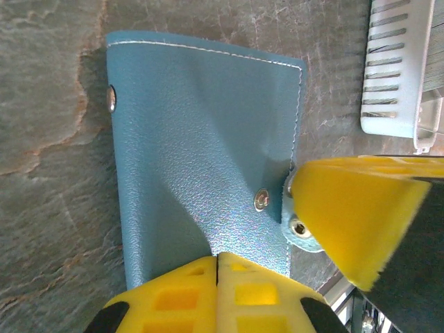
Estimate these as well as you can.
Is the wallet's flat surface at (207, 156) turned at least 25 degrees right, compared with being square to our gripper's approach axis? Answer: yes
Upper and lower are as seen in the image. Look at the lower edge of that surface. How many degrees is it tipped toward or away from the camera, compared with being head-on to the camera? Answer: 10 degrees away
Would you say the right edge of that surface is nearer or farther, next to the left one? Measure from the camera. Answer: farther
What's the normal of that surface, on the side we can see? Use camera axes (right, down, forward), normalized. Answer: [0.65, 0.16, -0.75]
